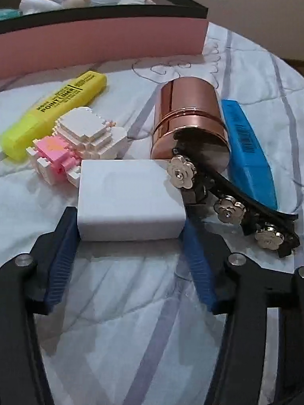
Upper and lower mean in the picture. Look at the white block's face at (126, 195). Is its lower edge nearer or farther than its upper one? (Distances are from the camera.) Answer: Nearer.
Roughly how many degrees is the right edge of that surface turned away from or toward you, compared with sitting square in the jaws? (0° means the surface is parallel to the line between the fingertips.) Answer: 1 degree away from me.
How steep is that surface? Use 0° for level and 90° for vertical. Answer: 2 degrees.
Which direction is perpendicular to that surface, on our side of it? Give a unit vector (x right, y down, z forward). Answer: x=0.11, y=-0.53, z=-0.84
